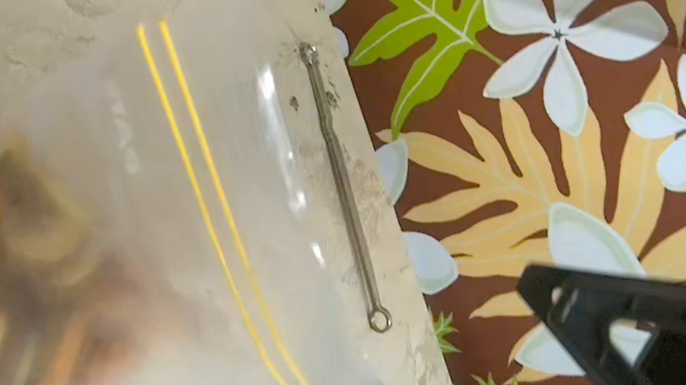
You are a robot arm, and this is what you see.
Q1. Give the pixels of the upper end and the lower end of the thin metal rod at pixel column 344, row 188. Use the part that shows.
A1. column 305, row 42 and column 382, row 332

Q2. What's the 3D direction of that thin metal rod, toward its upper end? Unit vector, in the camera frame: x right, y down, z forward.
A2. x=-0.27, y=-0.95, z=0.14

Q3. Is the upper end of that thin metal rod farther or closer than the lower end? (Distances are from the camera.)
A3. Farther.

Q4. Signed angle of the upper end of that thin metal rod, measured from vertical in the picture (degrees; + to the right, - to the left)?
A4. -15

